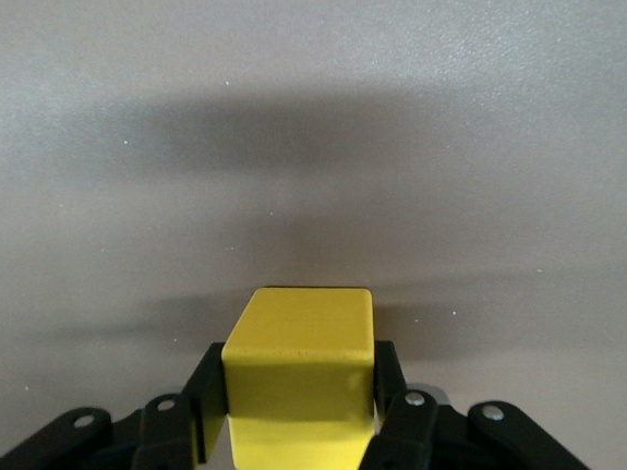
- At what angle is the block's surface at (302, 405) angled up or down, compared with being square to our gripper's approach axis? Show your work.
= Normal (right, down, forward): [-0.10, 0.29, -0.95]
Fingers: [0.03, -0.17, 0.98]
Result: Down by 7°.
